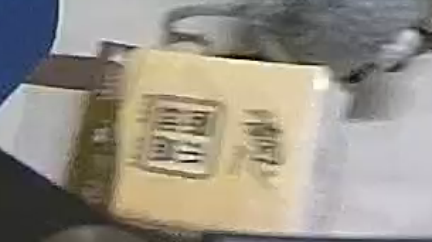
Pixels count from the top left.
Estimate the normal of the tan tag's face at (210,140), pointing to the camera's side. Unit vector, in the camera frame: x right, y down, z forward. (-0.26, -0.09, -0.96)
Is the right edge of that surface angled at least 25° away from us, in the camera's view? no
